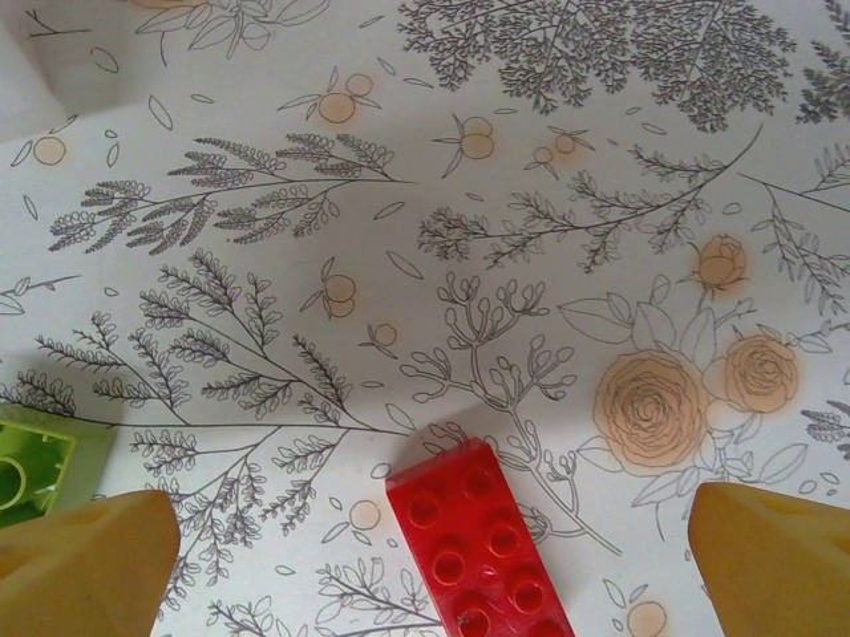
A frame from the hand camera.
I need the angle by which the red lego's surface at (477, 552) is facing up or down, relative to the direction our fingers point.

33° up

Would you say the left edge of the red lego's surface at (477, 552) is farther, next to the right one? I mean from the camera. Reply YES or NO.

NO

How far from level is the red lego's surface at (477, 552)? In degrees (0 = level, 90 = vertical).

3°

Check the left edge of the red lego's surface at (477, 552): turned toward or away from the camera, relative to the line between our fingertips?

toward

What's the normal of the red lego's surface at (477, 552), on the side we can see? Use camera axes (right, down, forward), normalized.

x=0.13, y=-0.14, z=-0.98

